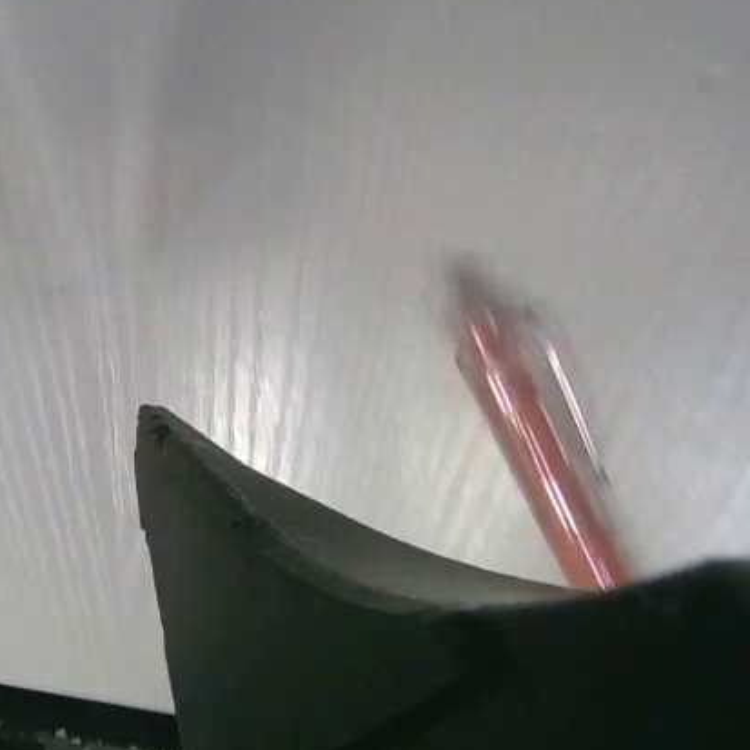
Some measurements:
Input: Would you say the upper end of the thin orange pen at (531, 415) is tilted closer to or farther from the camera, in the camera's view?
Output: closer
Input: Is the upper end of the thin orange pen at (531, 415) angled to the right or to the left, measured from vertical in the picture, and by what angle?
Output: left by 23 degrees
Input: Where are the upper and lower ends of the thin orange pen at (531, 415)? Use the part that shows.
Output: (466, 262) and (605, 587)
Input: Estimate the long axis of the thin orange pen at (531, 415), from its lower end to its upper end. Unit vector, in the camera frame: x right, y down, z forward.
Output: x=-0.33, y=-0.69, z=-0.64
